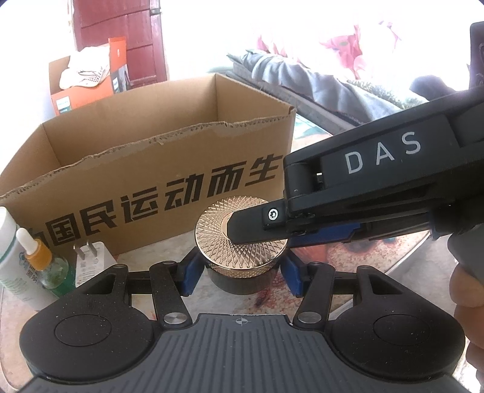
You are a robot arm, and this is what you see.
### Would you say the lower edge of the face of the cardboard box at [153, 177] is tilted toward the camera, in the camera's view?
no

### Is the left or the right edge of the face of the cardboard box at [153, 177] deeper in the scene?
the right edge

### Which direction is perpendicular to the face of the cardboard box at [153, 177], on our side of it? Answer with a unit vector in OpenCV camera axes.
x=0.42, y=0.62, z=-0.66

